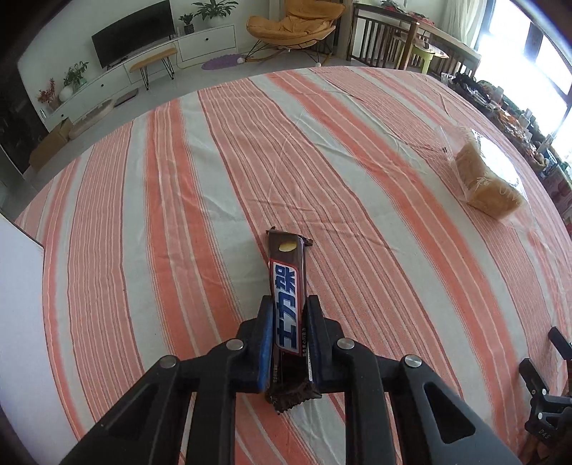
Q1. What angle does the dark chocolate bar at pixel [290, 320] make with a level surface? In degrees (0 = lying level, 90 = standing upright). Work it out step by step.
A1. Ends: upper [287, 227]; lower [293, 412]
Axis, lower to upper (right, down, forward): (-0.02, -0.86, 0.52)
Up: (0.01, -0.48, -0.88)
Result: 3°

